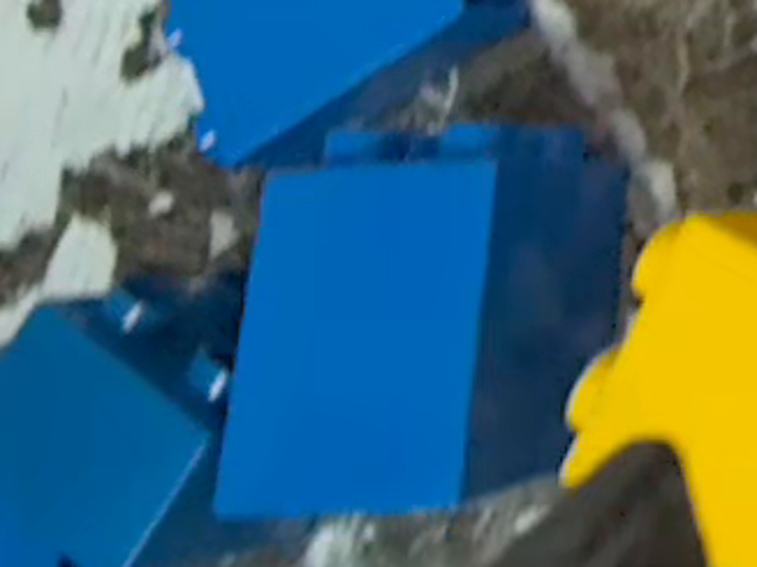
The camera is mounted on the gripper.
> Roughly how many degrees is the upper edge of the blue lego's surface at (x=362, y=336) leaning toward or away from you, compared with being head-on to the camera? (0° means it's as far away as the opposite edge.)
Toward by 2°
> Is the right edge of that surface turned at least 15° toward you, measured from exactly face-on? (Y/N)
Y
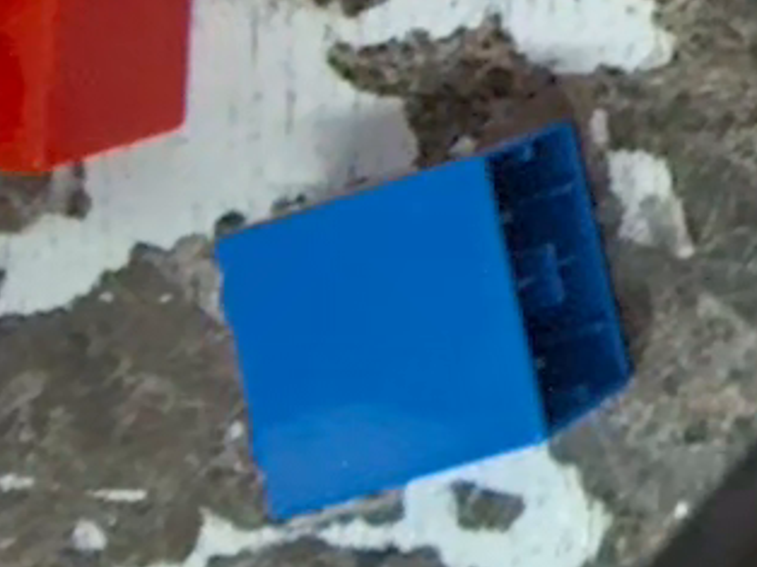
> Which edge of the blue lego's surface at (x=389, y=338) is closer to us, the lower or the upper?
Upper
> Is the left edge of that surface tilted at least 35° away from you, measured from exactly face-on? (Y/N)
Y
